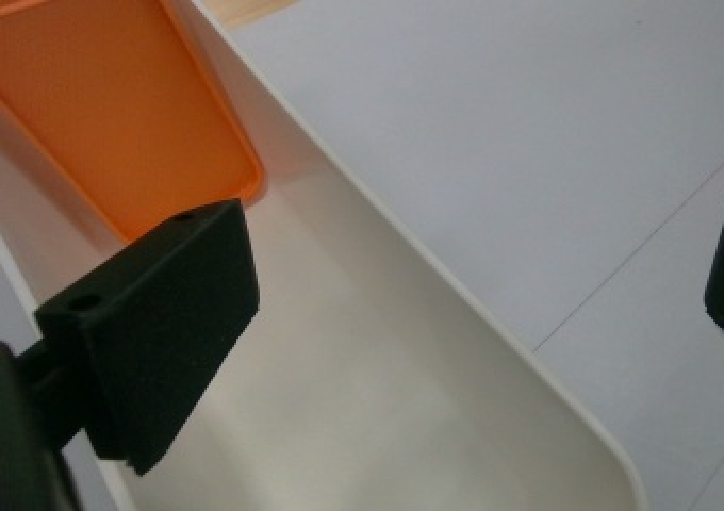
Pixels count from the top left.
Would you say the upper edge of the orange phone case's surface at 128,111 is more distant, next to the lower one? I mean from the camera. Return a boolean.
False

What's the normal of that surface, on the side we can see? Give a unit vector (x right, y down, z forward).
x=0.46, y=0.40, z=-0.79

